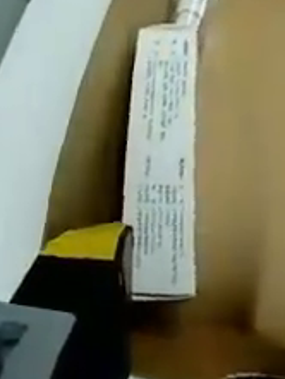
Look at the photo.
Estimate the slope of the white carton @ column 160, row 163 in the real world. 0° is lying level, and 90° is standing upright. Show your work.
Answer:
Ends: upper column 164, row 25; lower column 163, row 299
Axis, lower to upper (right, down, forward): (0.03, -0.95, 0.31)
Up: (-0.22, -0.18, -0.96)
Result: 8°.
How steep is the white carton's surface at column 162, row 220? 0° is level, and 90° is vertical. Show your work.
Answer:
Normal (right, down, forward): (-0.13, -0.19, -0.97)
Up: (-0.22, -0.18, -0.96)
Result: 5°.
